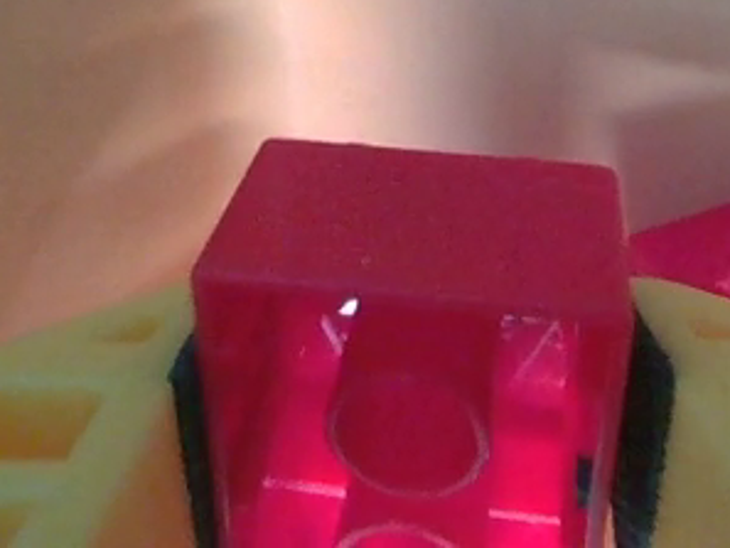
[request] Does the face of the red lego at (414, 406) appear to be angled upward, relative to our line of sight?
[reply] No
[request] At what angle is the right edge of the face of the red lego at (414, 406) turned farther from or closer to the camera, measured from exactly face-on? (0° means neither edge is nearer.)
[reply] Closer to the camera by 8°
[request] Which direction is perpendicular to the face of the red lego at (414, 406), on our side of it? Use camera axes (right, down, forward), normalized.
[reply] [-0.14, 0.58, -0.80]
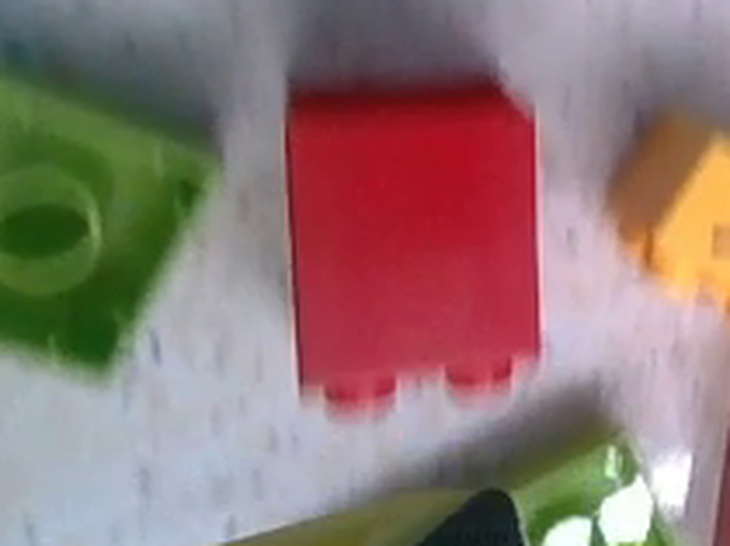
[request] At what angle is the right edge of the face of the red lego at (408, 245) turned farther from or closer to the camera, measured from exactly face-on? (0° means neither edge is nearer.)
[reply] Farther from the camera by 4°
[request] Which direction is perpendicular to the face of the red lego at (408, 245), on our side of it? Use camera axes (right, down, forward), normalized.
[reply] [0.05, 0.27, -0.96]
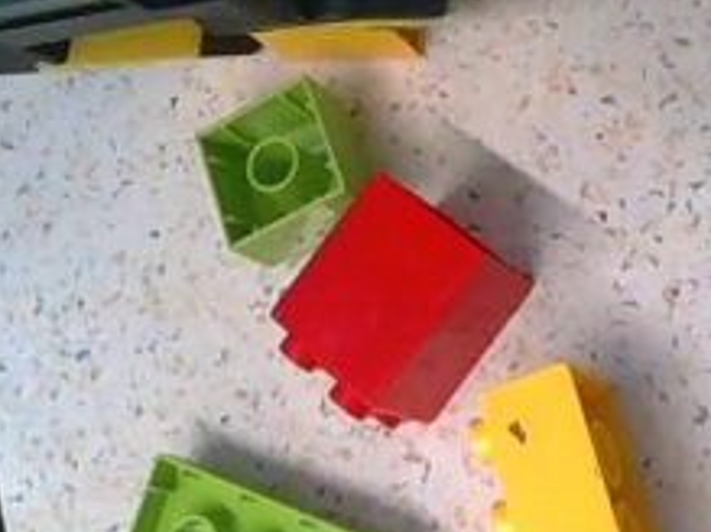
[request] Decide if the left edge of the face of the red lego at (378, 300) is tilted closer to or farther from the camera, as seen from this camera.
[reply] Farther from the camera
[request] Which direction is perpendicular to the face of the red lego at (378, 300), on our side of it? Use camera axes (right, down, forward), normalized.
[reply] [-0.43, -0.21, -0.88]
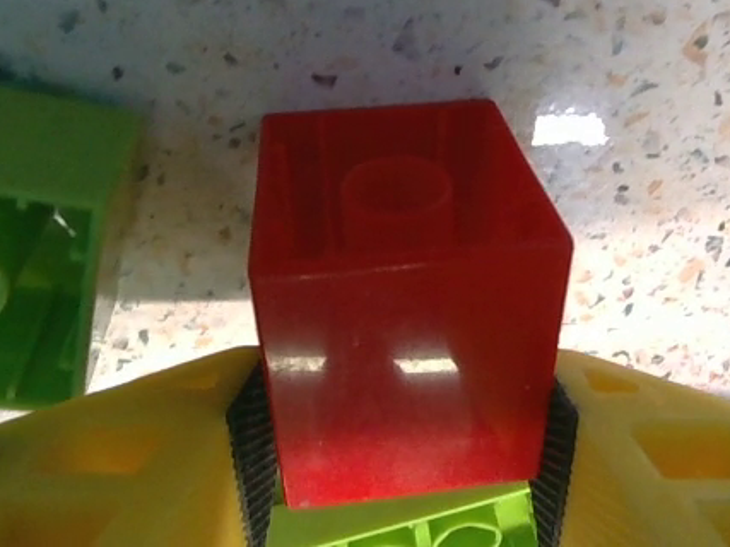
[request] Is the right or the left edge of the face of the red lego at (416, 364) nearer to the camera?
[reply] The left edge
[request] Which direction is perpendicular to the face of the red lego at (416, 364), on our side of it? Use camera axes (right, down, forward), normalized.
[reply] [0.10, 0.62, -0.78]
